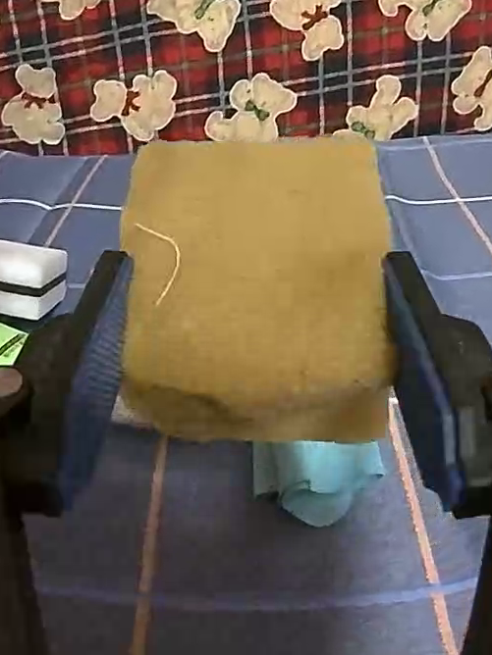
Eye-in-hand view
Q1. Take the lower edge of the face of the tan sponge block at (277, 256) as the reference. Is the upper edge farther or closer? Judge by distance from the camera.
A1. Farther

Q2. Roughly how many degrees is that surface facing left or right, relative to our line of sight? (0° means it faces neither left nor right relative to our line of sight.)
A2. 2° left

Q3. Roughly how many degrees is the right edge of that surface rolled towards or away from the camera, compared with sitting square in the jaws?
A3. 4° towards

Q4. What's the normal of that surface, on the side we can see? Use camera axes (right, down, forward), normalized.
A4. x=-0.07, y=-0.47, z=-0.88

